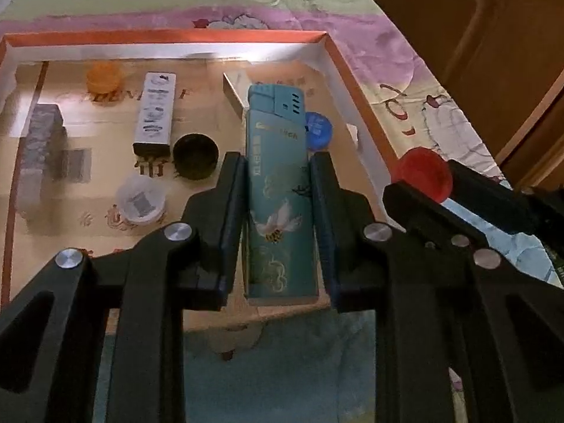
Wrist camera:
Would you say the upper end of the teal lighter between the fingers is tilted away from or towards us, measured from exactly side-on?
away
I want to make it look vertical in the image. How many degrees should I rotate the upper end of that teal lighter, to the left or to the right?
turn it right by 2°
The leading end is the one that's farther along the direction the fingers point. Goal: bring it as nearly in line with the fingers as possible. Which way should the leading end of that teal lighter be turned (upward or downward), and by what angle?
turn it down by 32°
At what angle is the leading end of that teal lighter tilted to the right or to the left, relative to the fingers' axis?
left by 2°
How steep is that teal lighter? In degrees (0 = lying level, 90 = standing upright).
7°
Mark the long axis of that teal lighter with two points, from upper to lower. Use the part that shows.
(275,83) and (282,303)
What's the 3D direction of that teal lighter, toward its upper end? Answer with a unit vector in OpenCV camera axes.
(-0.04, -0.94, 0.34)
